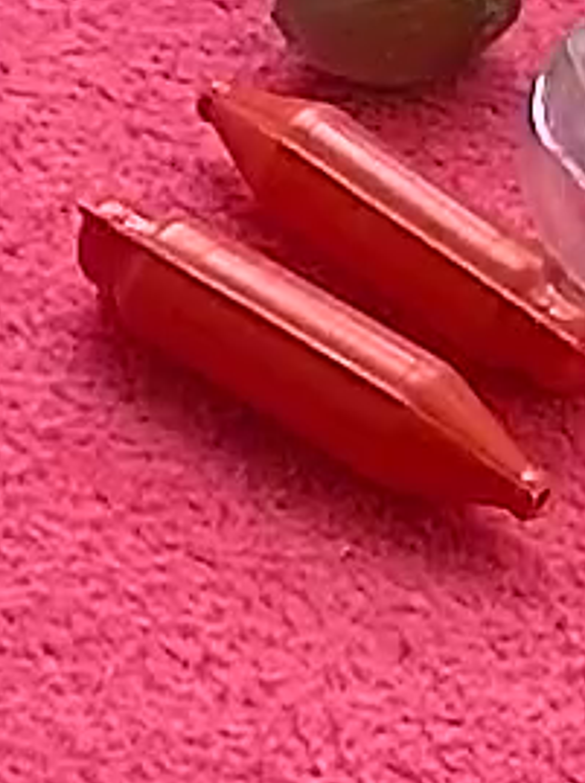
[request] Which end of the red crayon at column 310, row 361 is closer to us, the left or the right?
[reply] right
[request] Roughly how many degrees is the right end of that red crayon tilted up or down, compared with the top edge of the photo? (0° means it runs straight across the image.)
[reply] down by 31 degrees
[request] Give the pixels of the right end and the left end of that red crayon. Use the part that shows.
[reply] column 544, row 501 and column 75, row 220
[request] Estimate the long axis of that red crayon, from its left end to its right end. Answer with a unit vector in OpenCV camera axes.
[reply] x=0.81, y=0.49, z=-0.31
